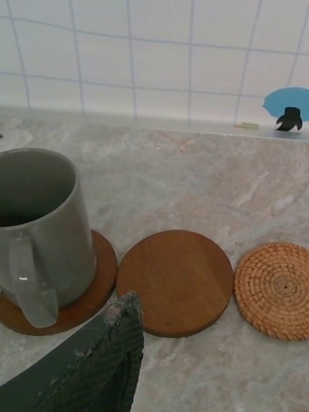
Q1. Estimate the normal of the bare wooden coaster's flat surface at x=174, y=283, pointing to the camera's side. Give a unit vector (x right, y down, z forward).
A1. (-0.04, -0.66, -0.75)

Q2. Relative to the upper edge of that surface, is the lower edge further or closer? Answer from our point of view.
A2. closer

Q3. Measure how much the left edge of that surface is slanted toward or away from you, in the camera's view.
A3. 1° away

